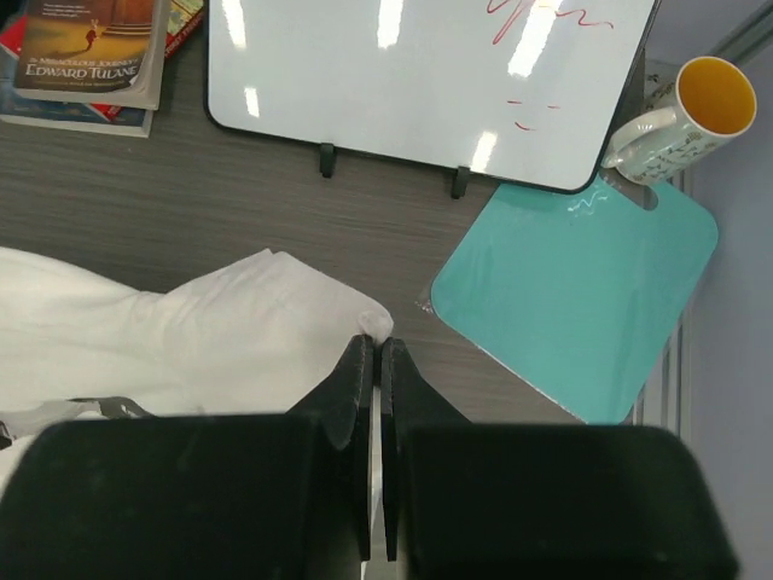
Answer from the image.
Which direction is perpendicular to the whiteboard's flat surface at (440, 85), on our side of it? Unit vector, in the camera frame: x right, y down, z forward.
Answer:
x=-0.02, y=0.45, z=-0.89
